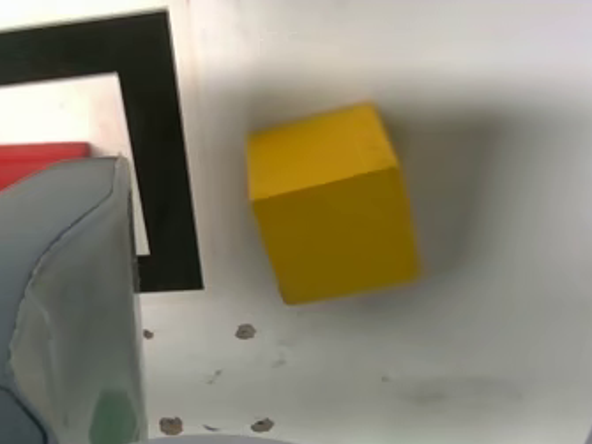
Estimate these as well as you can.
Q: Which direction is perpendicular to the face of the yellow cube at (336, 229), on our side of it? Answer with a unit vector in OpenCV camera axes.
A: (0.08, 0.55, -0.83)
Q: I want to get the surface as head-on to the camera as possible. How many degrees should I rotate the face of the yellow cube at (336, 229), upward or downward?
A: Turn it 34° upward
